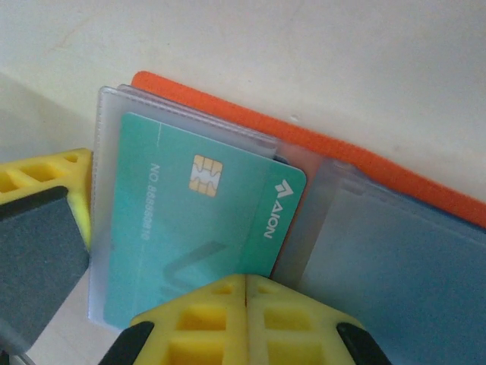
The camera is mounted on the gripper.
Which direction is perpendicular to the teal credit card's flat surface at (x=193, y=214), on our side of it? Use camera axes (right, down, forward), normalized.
[-0.29, 0.31, -0.91]
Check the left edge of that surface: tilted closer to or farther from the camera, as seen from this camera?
farther
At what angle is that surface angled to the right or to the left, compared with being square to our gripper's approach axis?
left by 17°
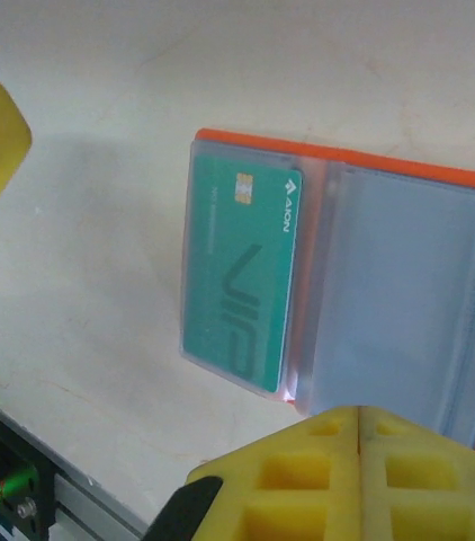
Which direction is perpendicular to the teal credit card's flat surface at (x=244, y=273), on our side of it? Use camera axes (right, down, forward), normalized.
[-0.70, 0.15, -0.70]
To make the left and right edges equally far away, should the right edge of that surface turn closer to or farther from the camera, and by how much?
turn it farther from the camera by 44°
